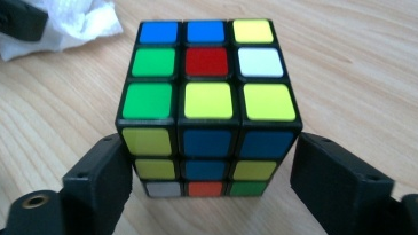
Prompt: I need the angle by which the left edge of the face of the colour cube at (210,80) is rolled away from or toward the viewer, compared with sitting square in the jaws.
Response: away by 2°

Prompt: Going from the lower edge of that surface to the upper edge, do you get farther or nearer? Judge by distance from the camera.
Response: farther

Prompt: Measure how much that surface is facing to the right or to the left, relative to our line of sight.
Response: right by 3°

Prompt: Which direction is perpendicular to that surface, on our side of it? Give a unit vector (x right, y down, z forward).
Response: (0.04, -0.61, -0.79)

